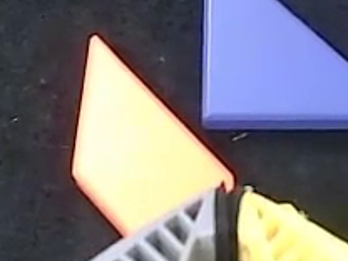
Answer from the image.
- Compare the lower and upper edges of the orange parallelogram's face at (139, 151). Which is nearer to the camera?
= The lower edge.
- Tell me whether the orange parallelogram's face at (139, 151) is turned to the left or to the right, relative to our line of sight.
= To the left.
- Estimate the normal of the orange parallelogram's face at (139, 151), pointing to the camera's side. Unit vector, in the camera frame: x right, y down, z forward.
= x=-0.14, y=-0.31, z=-0.94
